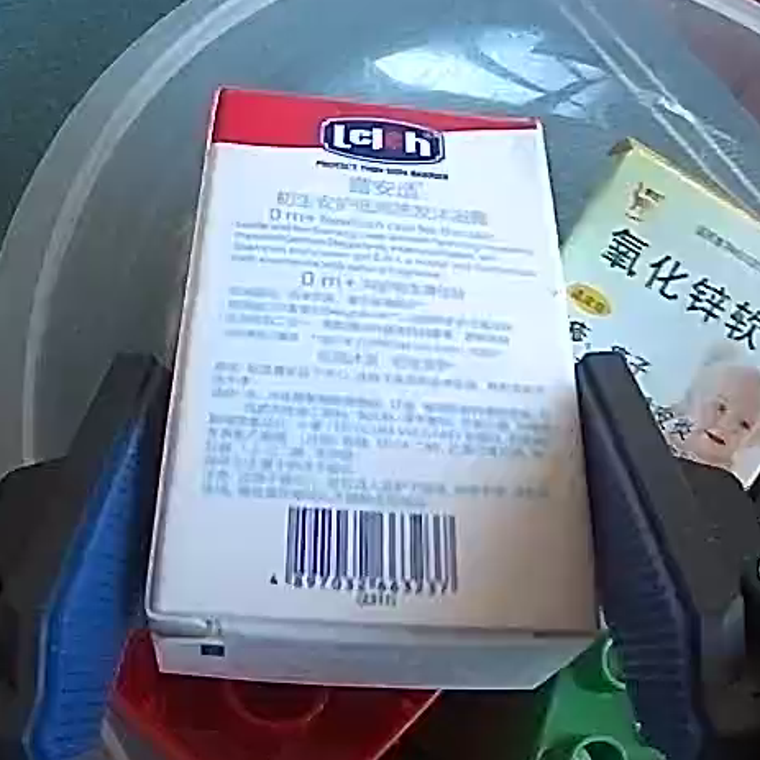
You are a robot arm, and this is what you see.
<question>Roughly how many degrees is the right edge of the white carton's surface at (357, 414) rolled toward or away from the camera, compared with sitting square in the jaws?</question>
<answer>7 deg away.</answer>
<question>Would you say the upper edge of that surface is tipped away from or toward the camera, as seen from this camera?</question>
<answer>Away.</answer>
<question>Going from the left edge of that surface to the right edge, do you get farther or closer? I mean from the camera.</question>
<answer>Farther.</answer>
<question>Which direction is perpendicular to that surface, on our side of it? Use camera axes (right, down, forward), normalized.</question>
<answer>x=0.15, y=-0.41, z=-0.90</answer>
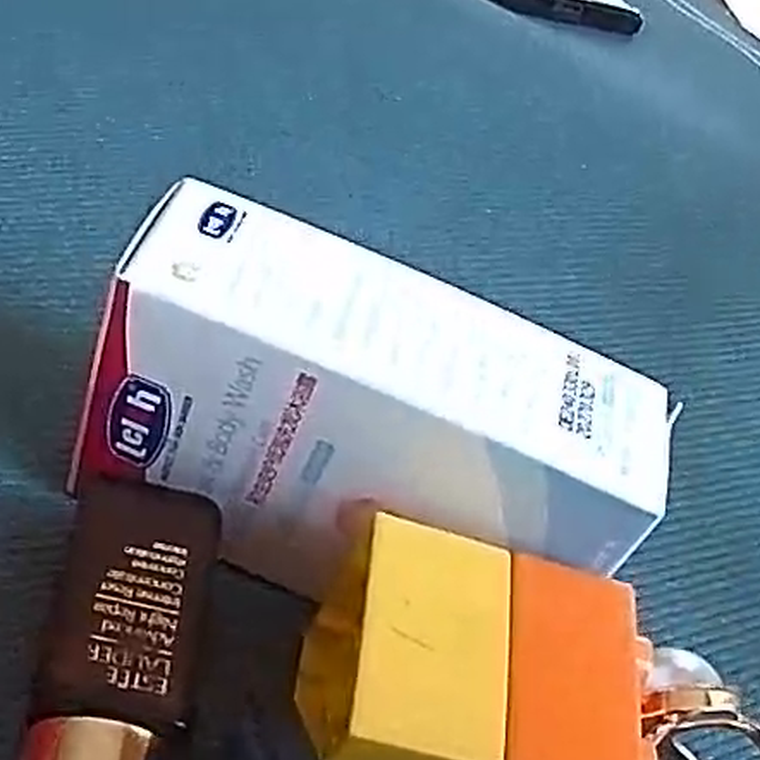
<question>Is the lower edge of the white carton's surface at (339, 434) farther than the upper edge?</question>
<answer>Yes.</answer>
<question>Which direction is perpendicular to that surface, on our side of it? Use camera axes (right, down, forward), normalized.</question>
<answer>x=-0.16, y=0.59, z=-0.79</answer>
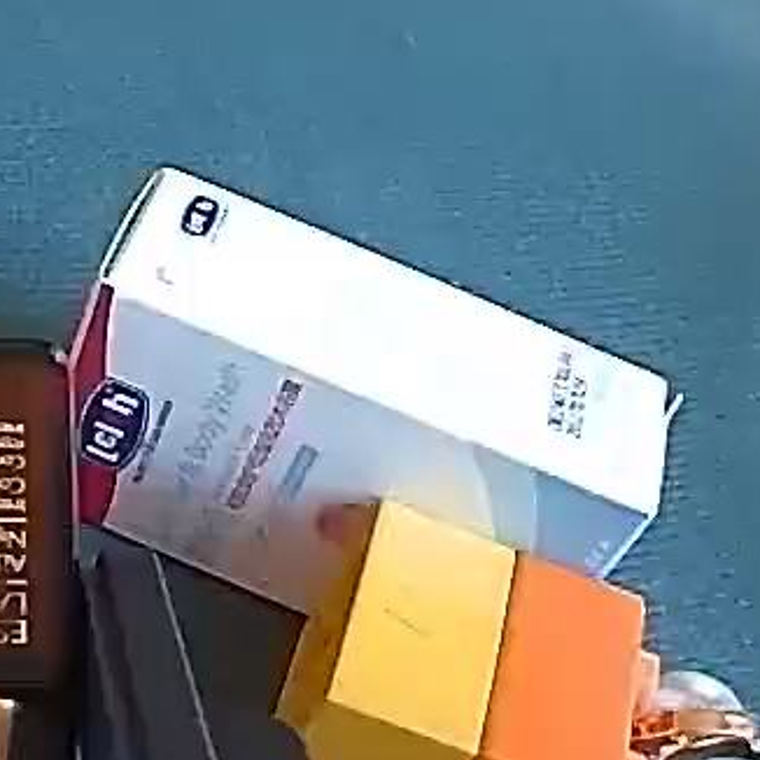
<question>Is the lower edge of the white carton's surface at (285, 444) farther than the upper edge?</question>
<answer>Yes.</answer>
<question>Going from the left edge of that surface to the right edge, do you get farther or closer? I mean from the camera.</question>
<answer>Closer.</answer>
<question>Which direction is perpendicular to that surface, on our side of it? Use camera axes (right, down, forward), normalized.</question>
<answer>x=-0.17, y=0.63, z=-0.76</answer>
